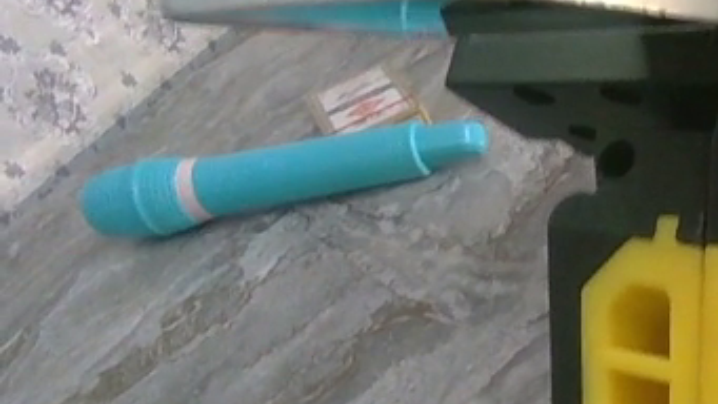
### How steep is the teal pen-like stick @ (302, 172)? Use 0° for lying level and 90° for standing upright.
3°

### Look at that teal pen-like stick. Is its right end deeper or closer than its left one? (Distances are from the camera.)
Closer

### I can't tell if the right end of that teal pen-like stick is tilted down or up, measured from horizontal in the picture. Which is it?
Up

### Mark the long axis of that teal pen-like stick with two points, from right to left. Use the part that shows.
(487, 136) and (85, 215)

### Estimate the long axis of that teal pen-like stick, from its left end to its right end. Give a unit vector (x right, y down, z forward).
x=0.91, y=-0.20, z=-0.37

